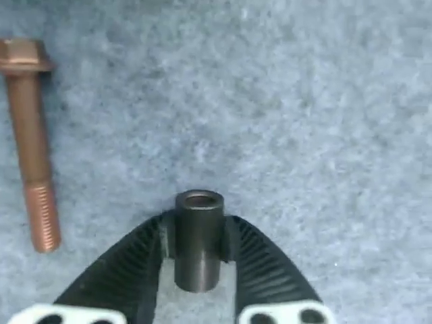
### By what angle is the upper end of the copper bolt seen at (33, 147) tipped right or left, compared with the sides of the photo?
7 degrees left.

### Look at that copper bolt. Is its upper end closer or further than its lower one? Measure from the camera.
Closer.

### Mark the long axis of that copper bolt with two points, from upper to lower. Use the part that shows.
(19, 37) and (47, 252)

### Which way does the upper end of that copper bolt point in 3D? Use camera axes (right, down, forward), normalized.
x=0.07, y=-0.94, z=-0.34

